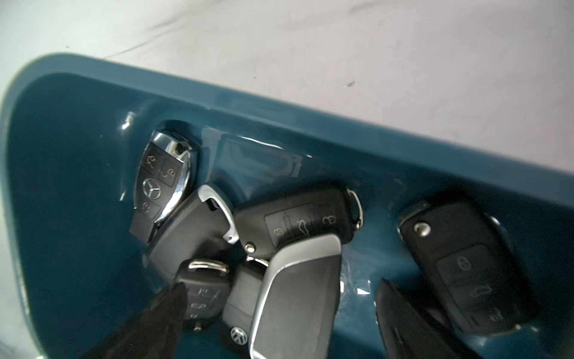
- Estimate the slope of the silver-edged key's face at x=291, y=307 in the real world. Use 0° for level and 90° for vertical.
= 8 deg
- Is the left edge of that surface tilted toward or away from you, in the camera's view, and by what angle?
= away by 13 deg
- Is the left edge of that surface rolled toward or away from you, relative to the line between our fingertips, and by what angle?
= away by 13 deg
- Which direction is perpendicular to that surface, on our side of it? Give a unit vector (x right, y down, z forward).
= (-0.20, 0.04, -0.98)
